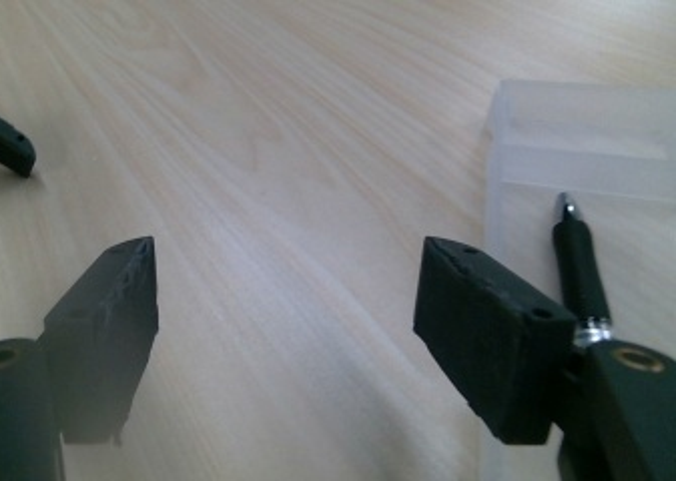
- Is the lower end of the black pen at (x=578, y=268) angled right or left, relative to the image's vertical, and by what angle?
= 14 degrees right
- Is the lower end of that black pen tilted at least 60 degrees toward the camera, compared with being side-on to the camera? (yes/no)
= no
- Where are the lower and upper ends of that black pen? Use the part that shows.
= (x=598, y=347) and (x=559, y=194)
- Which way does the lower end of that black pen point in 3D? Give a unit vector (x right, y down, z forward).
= (-0.13, 0.75, -0.64)
